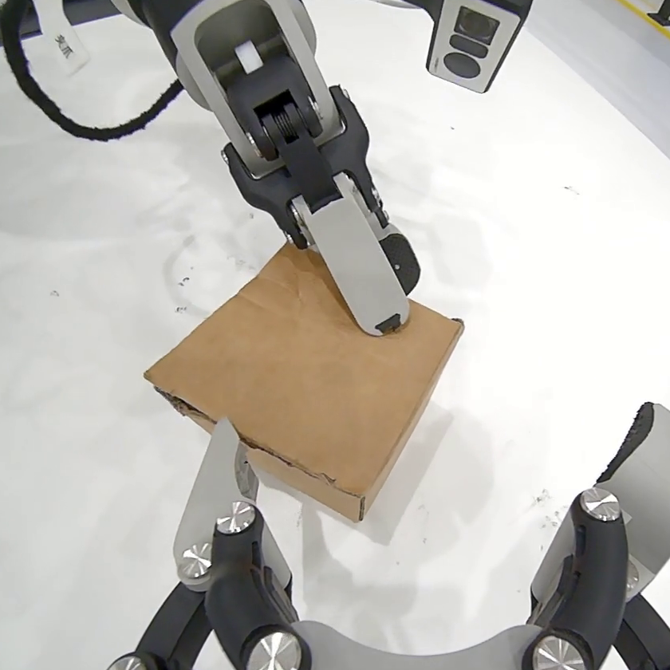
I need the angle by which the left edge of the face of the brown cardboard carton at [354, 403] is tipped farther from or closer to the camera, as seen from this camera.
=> Farther by 1°
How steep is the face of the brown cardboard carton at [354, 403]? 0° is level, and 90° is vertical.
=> 2°
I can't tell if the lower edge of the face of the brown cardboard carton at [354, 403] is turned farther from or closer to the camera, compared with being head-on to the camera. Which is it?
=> Closer
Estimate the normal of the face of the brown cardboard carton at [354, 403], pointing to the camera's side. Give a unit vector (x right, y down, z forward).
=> (-0.05, -0.56, -0.83)
